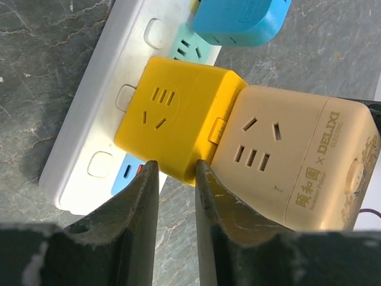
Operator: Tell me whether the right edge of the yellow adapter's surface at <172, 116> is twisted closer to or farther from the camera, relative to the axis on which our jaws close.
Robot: closer to the camera
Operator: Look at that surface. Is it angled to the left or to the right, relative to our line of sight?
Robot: to the left
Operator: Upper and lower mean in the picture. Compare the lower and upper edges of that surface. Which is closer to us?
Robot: the lower edge
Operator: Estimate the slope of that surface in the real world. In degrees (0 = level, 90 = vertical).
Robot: 85°
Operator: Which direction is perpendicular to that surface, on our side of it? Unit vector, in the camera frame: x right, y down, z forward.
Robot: [-0.52, -0.25, -0.82]
